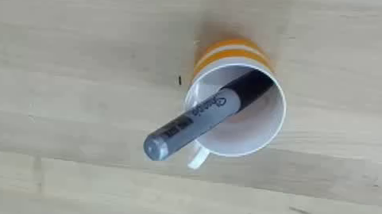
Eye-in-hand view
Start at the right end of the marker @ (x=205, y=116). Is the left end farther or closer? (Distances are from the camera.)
Closer
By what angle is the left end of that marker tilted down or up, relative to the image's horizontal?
34 deg down
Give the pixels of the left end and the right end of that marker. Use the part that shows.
(x=147, y=155) and (x=268, y=74)
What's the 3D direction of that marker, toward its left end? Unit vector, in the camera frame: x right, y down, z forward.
[-0.61, 0.38, -0.70]
